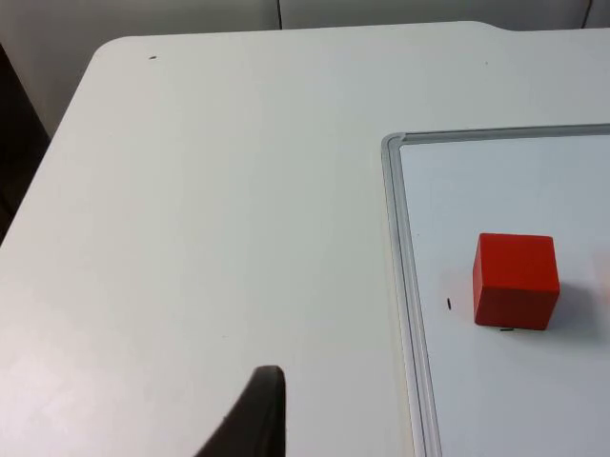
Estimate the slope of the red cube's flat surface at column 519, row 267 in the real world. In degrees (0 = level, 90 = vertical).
3°
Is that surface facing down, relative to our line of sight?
no
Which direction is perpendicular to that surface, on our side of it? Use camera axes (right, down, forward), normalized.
[-0.11, -0.67, -0.74]
